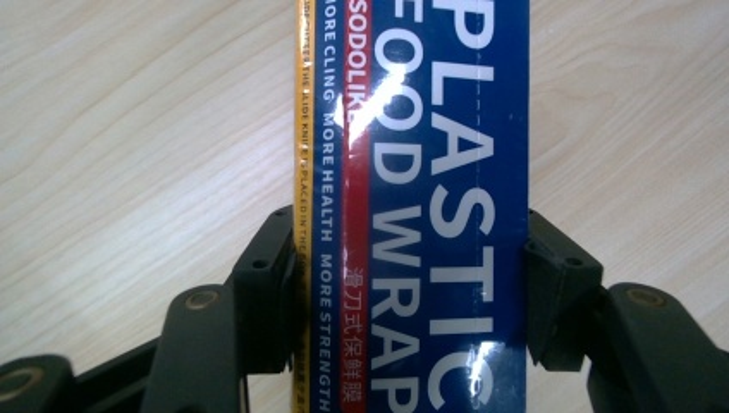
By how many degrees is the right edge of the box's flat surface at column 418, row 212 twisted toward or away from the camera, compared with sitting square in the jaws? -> 6° away from the camera.
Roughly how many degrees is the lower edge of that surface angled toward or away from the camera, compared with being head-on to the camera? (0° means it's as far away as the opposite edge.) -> 1° toward the camera.
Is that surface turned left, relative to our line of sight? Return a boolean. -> False
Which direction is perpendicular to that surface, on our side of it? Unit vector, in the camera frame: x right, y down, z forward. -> [0.11, -0.03, -0.99]
